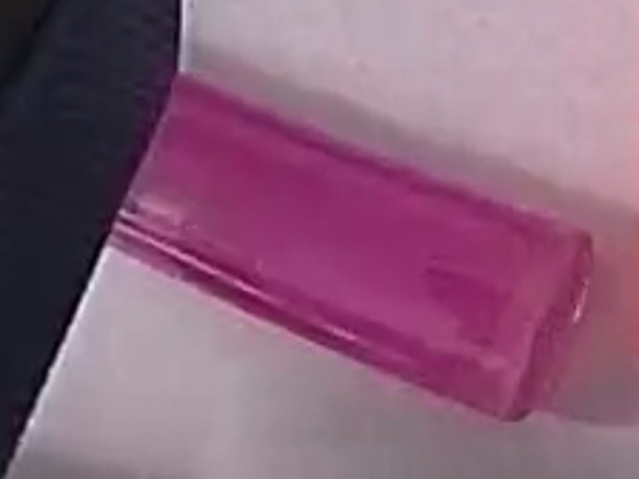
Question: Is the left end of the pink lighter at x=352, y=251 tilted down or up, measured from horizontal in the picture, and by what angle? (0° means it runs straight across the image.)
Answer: 25° up

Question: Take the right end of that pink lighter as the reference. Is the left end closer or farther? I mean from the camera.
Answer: Farther

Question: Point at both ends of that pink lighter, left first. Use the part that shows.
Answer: x=145, y=148 and x=564, y=344

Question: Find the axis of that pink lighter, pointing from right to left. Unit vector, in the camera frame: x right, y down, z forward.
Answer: x=-0.82, y=-0.39, z=0.42

